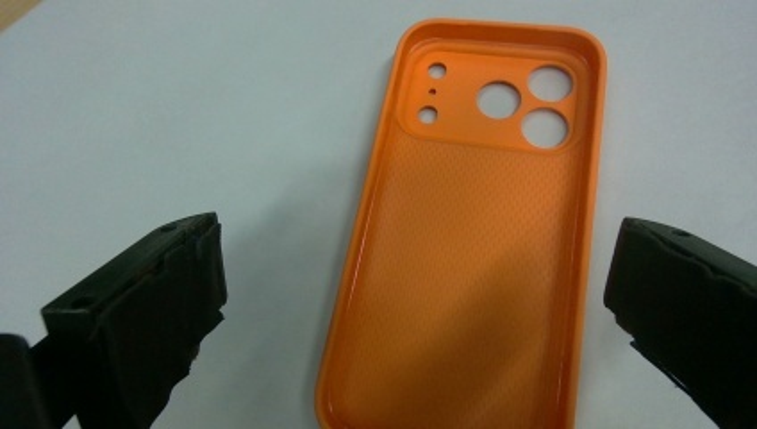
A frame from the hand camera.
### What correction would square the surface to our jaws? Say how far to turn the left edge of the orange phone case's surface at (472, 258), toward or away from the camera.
Turn it 8° toward the camera.

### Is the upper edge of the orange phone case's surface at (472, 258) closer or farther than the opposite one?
Farther.

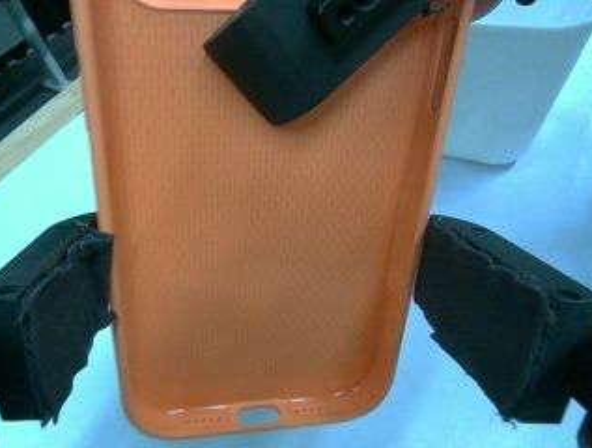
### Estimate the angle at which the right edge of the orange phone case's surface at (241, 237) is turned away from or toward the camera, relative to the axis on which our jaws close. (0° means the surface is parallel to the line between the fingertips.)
3° away.

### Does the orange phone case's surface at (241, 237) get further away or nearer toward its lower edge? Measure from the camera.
Further away.

